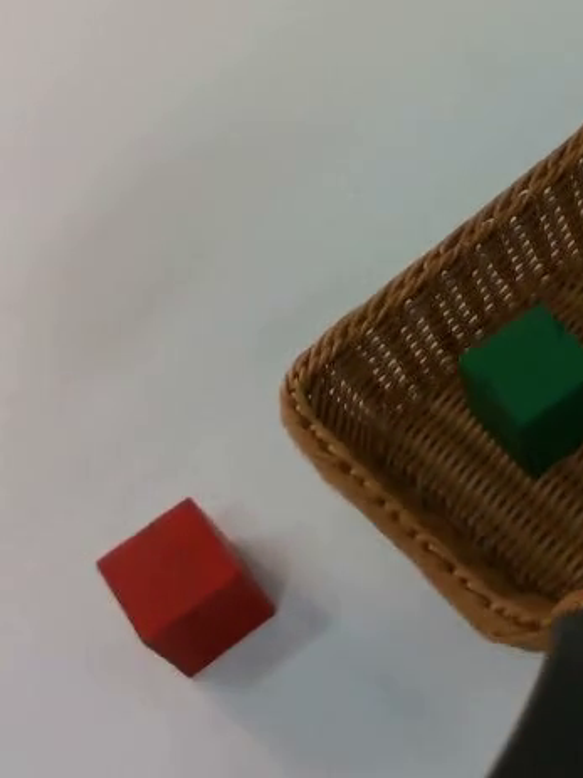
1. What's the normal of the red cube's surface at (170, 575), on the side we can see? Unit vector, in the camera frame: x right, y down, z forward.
(-0.30, -0.53, -0.79)
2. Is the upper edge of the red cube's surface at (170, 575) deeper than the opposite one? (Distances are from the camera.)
Yes.
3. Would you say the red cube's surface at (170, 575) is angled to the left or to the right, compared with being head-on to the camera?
To the left.
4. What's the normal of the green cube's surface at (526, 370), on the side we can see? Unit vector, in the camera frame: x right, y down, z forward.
(-0.29, -0.54, -0.79)
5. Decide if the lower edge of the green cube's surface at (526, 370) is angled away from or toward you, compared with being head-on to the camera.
Toward me.
